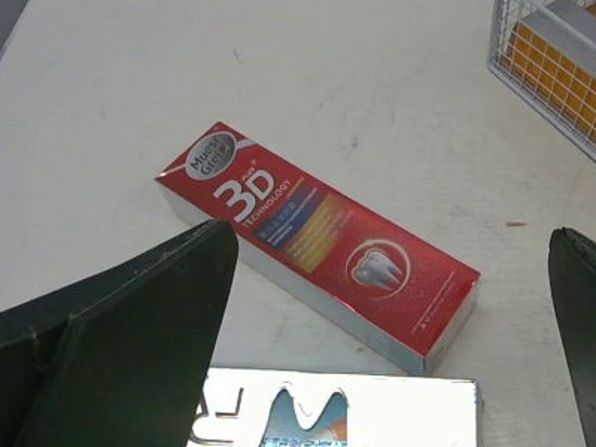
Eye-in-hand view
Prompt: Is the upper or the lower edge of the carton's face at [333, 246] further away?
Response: the upper edge

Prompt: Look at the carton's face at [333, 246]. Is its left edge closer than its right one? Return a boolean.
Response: false

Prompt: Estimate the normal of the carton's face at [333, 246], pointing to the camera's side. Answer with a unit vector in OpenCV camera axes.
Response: (-0.18, -0.51, -0.84)

